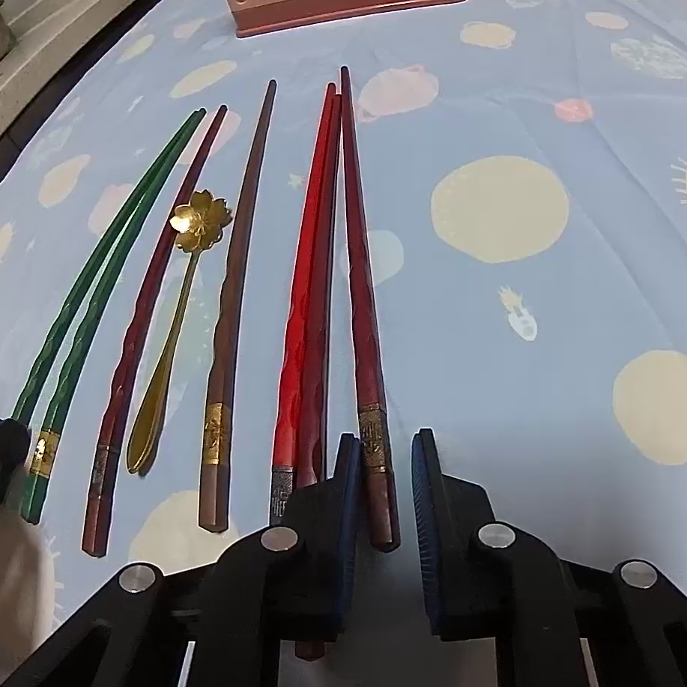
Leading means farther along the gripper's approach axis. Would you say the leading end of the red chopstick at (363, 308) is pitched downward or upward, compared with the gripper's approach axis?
upward
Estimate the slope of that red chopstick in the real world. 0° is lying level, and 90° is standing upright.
0 degrees
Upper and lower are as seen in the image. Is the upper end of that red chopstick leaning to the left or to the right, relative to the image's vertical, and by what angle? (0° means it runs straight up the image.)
to the left by 5 degrees
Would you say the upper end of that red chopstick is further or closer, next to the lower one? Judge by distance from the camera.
further
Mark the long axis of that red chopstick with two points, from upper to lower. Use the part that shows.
(344, 66) and (386, 551)
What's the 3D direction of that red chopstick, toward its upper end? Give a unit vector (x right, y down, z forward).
x=-0.05, y=-0.87, z=0.49
